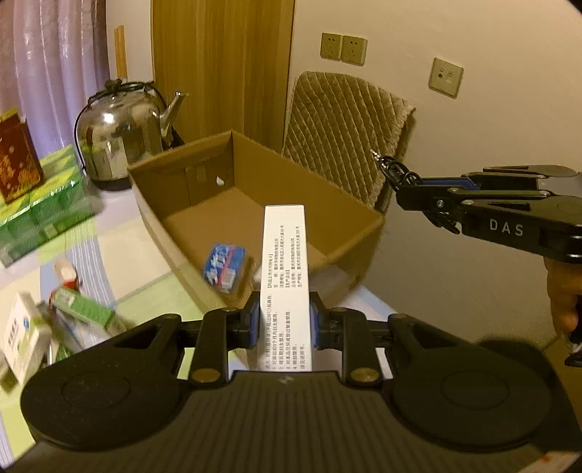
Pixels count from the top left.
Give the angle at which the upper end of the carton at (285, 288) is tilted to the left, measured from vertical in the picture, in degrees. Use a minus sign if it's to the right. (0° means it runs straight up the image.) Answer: 0
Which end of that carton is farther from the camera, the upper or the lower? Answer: Upper
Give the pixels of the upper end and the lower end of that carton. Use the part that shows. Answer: (285, 204) and (284, 371)
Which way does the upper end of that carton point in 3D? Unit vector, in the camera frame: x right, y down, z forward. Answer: x=-0.01, y=-0.81, z=0.58
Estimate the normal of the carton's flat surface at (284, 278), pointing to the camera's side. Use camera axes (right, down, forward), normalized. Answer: x=-0.03, y=-0.59, z=-0.81
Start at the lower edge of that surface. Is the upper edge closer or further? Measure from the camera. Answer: Further
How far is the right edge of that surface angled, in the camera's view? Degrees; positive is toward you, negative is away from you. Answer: 3
